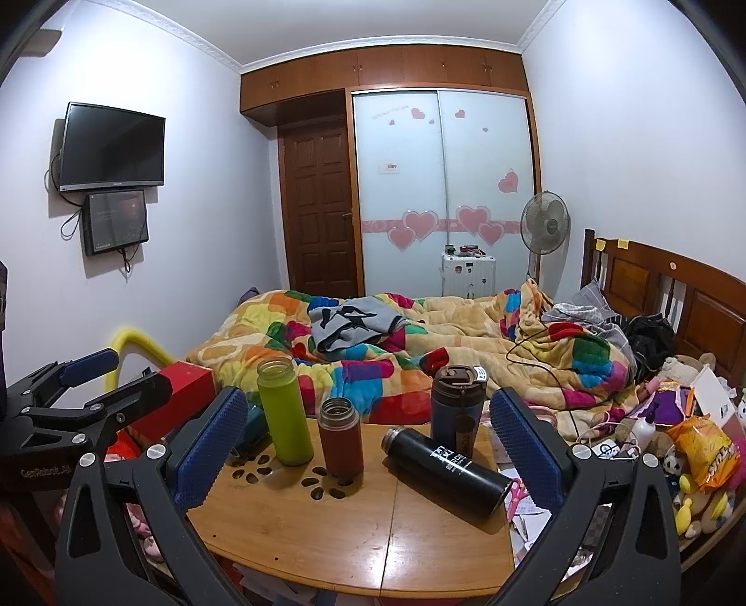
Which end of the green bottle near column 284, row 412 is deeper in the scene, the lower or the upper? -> the lower end
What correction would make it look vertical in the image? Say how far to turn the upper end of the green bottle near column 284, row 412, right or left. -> turn it right by 13°
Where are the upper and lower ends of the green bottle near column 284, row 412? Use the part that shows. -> column 272, row 358 and column 297, row 465
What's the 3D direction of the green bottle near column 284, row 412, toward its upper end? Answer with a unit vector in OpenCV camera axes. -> [-0.05, -0.97, -0.22]
